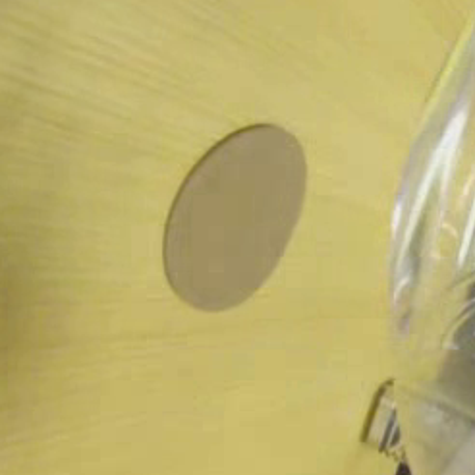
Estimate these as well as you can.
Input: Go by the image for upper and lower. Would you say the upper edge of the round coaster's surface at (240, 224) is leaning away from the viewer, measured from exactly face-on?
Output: No
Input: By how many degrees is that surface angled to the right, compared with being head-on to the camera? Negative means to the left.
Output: 50
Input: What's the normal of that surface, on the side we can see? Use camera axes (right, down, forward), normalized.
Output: [0.74, 0.30, -0.60]
